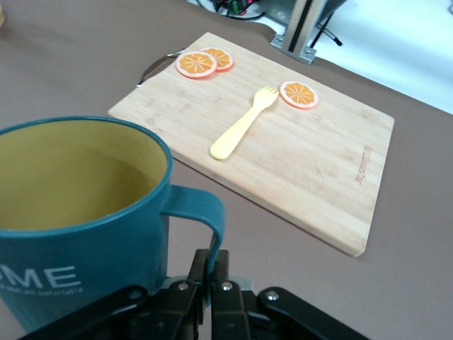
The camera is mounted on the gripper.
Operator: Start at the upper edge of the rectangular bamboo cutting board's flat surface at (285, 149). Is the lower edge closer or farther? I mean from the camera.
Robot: closer
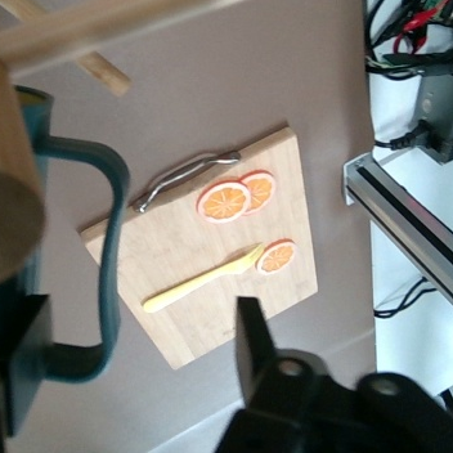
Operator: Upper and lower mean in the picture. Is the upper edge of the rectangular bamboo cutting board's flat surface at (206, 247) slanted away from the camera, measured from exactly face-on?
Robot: no
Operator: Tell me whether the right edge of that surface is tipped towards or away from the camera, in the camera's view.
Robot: away
